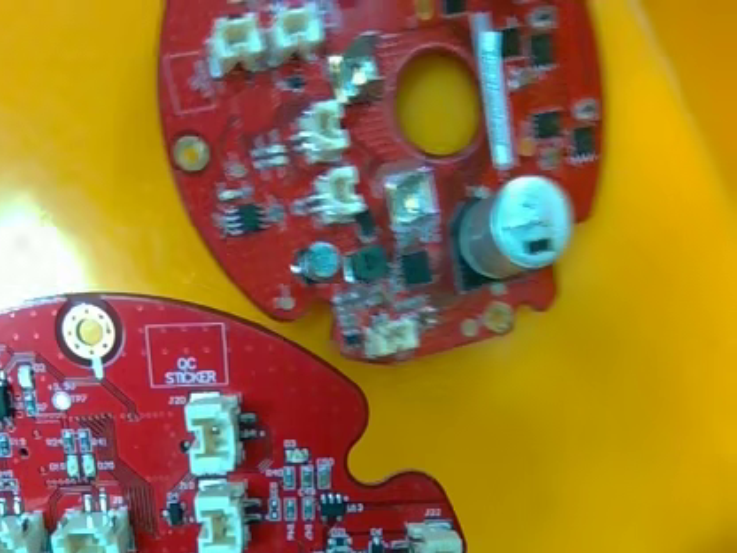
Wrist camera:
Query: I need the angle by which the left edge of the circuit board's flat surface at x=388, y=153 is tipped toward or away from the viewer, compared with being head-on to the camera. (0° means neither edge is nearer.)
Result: Toward the viewer by 21 deg.
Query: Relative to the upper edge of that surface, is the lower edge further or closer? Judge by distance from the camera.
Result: Closer.
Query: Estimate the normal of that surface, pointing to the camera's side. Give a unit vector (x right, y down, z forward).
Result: (0.33, -0.15, -0.93)
